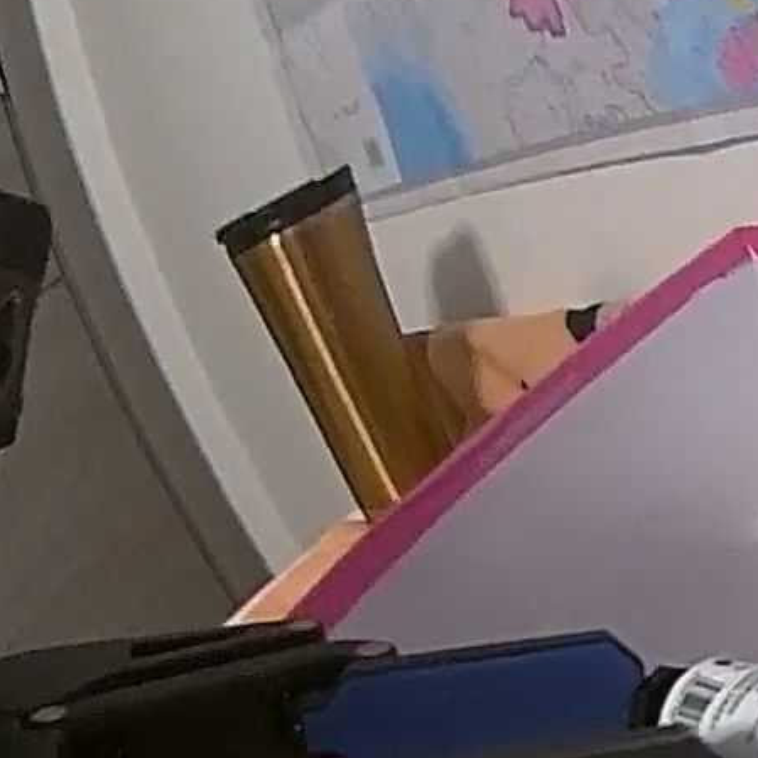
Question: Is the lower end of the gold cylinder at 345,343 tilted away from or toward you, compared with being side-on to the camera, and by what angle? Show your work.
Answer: Ends: lower 415,491; upper 284,192
Axis, upper to lower (right, down, forward): (0.44, 0.85, 0.29)
Result: away from me by 14°

